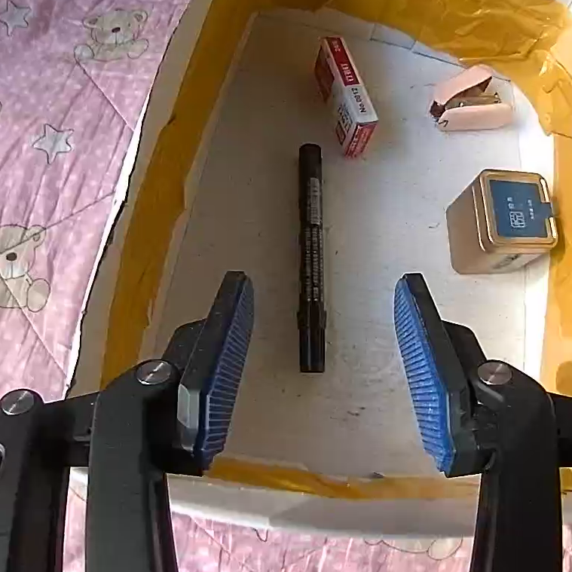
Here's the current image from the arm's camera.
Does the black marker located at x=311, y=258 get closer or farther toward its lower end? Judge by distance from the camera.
closer
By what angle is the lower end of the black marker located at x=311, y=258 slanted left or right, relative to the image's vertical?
1° right
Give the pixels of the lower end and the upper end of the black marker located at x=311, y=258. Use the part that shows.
x=312, y=372 and x=310, y=144
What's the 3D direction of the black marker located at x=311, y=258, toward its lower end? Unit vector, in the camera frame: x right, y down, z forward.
x=-0.01, y=0.98, z=-0.20
